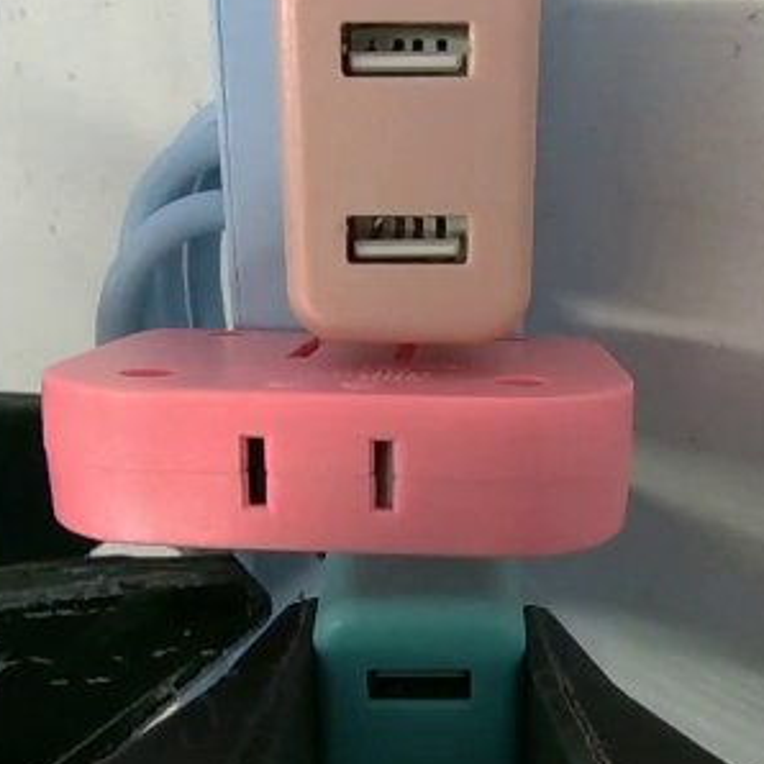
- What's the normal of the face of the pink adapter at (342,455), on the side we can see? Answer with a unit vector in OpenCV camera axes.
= x=0.01, y=0.14, z=-0.99
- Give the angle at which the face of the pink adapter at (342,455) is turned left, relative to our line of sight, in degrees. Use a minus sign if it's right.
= 2
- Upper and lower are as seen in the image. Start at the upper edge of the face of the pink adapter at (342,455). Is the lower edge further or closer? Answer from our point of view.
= further
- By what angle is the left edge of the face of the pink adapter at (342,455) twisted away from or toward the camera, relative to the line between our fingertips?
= toward the camera by 3°
